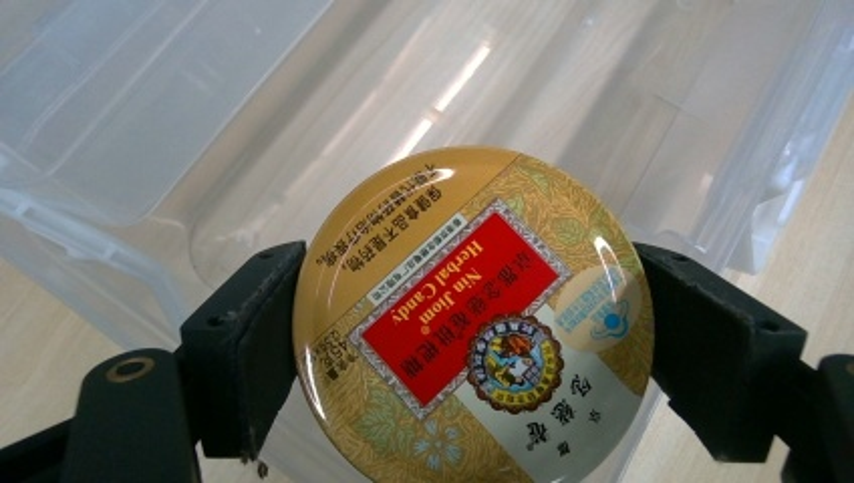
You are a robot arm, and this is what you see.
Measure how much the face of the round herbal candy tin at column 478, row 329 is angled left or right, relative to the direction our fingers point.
2° right.
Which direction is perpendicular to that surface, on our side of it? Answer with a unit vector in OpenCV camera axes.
(0.03, -0.14, -0.99)
